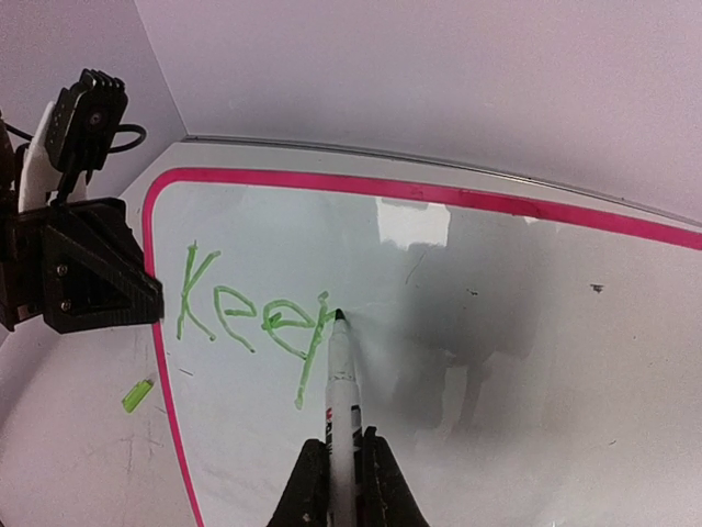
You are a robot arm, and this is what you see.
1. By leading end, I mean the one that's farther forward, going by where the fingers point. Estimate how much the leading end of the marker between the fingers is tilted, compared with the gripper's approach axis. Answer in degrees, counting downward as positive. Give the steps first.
Ends: upper (340, 310); lower (346, 526)
Axis, lower to upper (right, down, forward): (-0.04, -0.39, 0.92)
Fingers: (-0.02, -0.44, 0.90)
Result: 4
